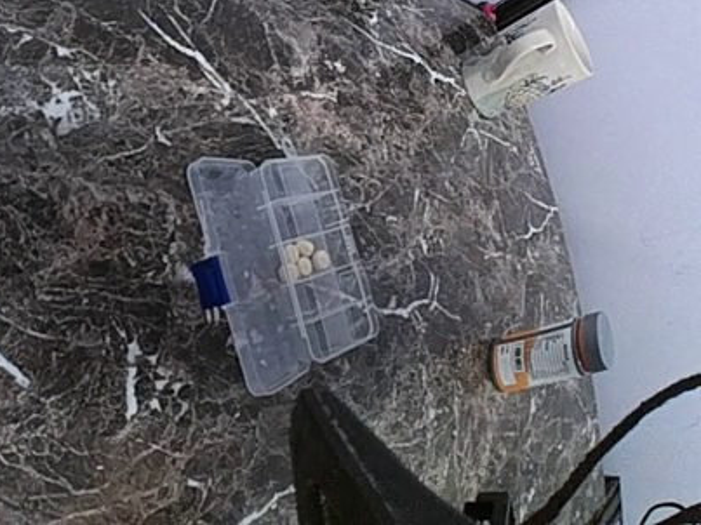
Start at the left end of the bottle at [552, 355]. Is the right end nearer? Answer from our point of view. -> yes
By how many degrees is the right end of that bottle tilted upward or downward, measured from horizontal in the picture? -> 16° up
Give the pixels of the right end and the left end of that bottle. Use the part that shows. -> [612, 336] and [491, 370]
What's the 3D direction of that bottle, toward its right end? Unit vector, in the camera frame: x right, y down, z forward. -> (0.75, -0.27, -0.60)
